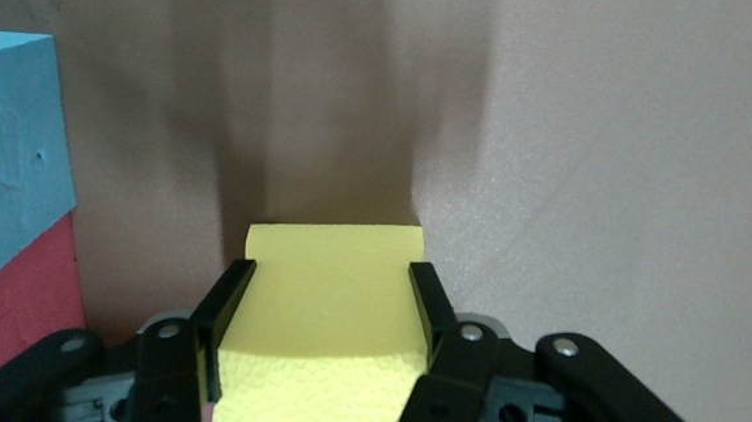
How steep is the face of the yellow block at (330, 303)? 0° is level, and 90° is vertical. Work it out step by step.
Normal (right, down, forward): (0.04, -0.85, -0.53)
Up: (0.00, 0.48, -0.88)
Result: 86 deg
